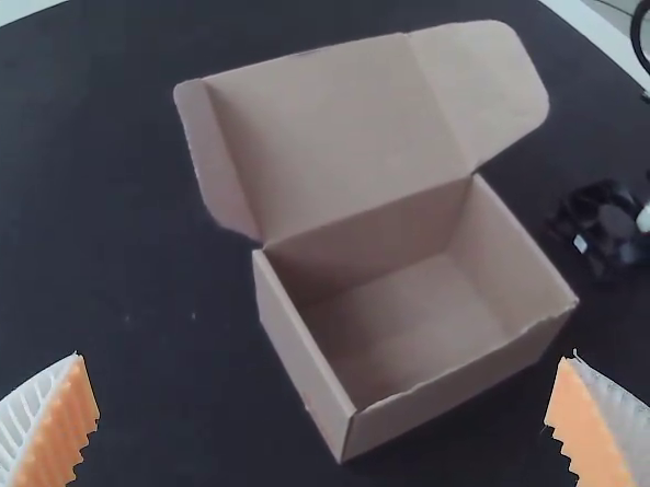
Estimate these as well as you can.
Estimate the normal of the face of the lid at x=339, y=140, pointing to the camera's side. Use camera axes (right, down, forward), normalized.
x=0.20, y=-0.20, z=-0.96

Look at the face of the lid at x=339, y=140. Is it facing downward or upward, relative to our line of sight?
up

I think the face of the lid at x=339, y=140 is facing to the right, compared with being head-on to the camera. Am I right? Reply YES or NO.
YES

